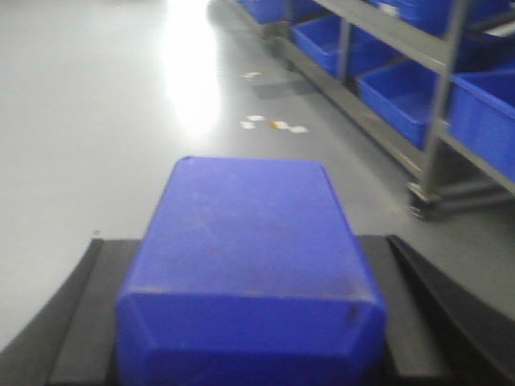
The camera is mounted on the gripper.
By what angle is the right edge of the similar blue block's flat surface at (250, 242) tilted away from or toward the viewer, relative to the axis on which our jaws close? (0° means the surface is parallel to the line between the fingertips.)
1 deg toward the viewer.
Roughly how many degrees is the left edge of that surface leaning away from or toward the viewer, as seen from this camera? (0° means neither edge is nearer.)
1 deg toward the viewer.
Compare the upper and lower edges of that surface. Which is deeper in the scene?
The upper edge.
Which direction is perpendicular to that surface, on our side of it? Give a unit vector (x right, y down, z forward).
(0.02, -0.87, -0.49)
